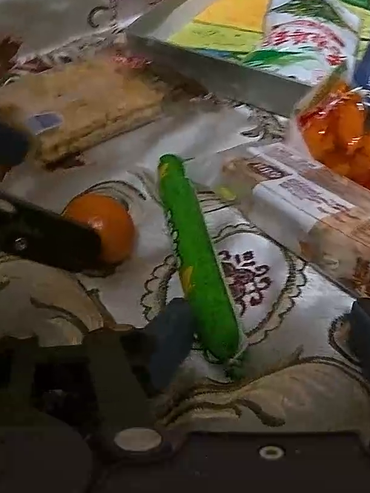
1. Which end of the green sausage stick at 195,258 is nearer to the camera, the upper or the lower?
The lower end
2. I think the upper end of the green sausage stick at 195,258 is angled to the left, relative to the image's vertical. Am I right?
Yes
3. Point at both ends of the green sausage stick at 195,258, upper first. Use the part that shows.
166,154 and 228,360
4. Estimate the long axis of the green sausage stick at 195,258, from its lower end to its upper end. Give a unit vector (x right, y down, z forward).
[-0.18, -0.66, 0.73]
